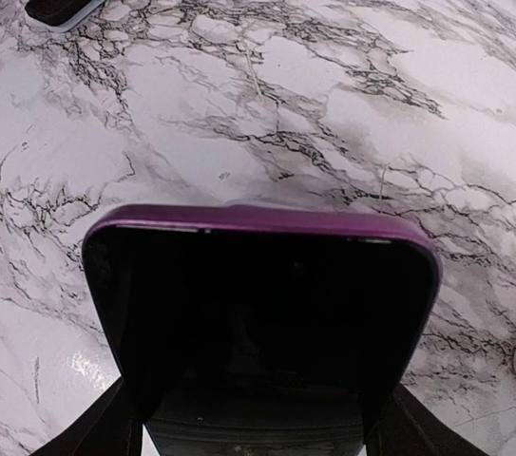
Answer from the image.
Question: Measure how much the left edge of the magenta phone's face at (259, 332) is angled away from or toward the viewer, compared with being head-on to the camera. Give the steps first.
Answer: Normal (right, down, forward): [-0.06, 0.40, -0.91]
Result: Away from the viewer by 4 degrees.

